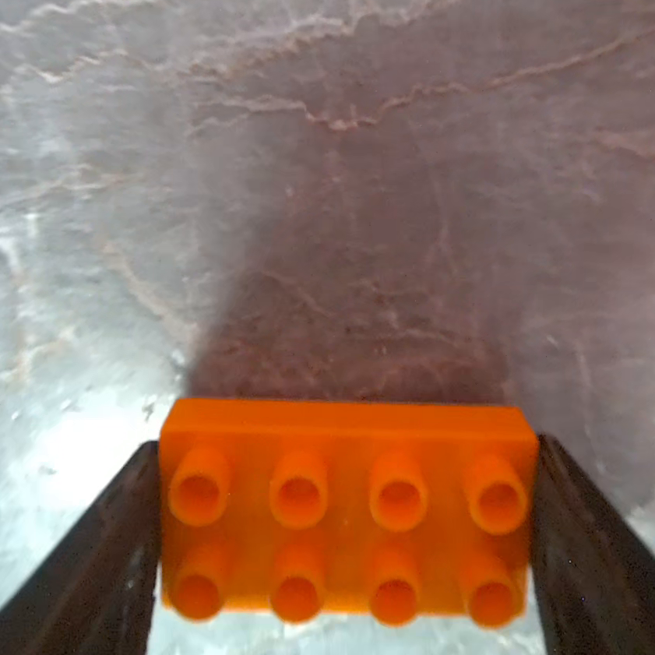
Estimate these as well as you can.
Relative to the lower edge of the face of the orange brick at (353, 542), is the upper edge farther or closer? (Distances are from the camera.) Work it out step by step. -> Normal (right, down, forward): (-0.03, 0.28, -0.96)
Result: Closer
